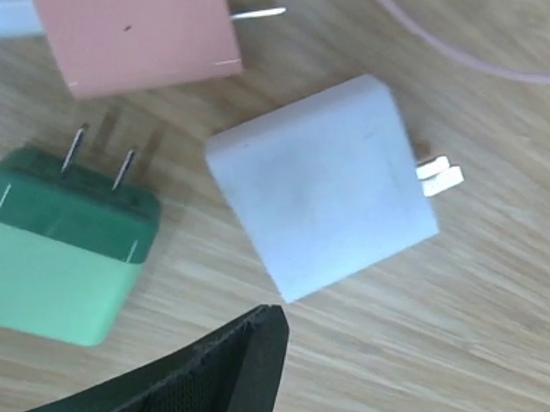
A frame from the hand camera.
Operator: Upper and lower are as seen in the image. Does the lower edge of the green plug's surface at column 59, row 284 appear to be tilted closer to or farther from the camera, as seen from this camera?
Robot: farther
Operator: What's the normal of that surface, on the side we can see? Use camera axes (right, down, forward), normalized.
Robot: [0.13, 0.43, -0.89]
